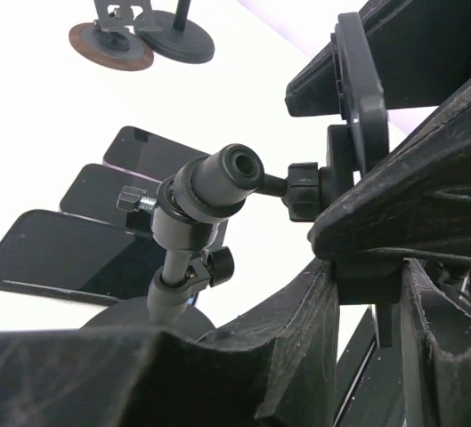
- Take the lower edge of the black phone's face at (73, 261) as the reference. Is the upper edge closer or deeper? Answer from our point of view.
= Deeper.
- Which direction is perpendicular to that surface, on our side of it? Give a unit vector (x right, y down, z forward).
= x=0.27, y=-0.60, z=-0.76
